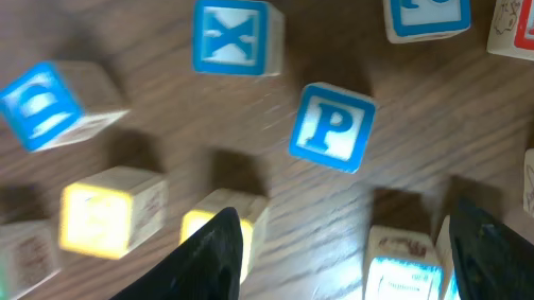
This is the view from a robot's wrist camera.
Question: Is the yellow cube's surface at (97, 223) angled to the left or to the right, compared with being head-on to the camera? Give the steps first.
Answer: Normal (right, down, forward): [-0.26, 0.20, -0.94]
Result: to the left

